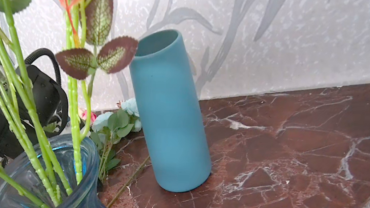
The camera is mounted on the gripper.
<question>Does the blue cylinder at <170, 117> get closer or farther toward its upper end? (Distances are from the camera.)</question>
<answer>Closer.</answer>
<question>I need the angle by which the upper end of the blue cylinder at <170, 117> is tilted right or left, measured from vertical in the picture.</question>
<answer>Left by 14°.</answer>
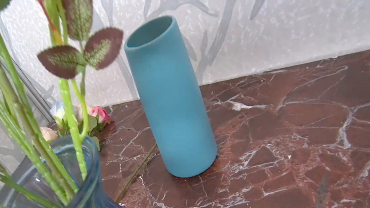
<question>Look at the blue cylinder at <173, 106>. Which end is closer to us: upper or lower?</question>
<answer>Upper.</answer>
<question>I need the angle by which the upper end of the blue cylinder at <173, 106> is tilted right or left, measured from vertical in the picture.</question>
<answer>Left by 20°.</answer>
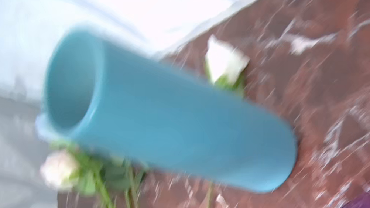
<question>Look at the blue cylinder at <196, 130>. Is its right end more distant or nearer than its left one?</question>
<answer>More distant.</answer>
